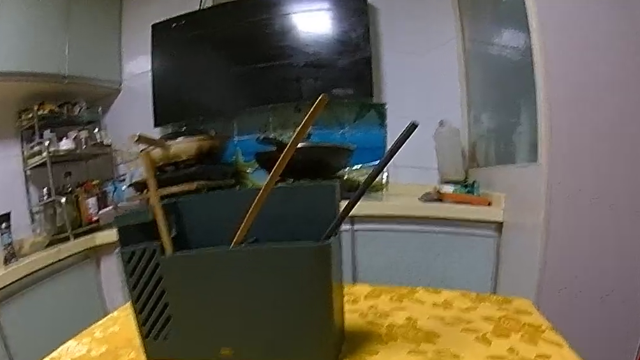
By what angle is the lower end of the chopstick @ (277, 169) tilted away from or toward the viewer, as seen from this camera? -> 14 degrees away from the viewer.
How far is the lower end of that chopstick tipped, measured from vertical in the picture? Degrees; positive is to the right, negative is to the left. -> -31
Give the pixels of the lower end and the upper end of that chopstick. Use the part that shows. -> (233, 248) and (326, 94)
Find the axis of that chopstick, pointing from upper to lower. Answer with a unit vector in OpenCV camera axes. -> [-0.51, 0.83, 0.21]
